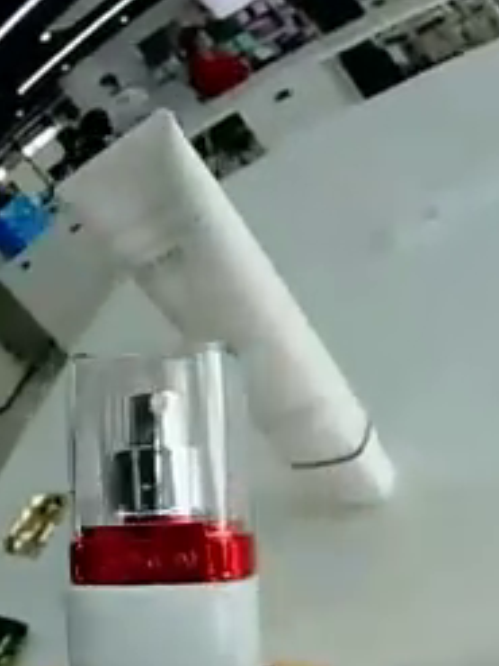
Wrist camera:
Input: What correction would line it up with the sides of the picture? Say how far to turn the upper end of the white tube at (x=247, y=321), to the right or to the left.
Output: turn it 37 deg right
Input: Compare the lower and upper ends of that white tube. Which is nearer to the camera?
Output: upper
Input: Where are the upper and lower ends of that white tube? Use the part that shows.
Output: (x=109, y=146) and (x=375, y=504)
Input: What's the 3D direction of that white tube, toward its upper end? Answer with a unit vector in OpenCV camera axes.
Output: [-0.55, -0.75, -0.36]
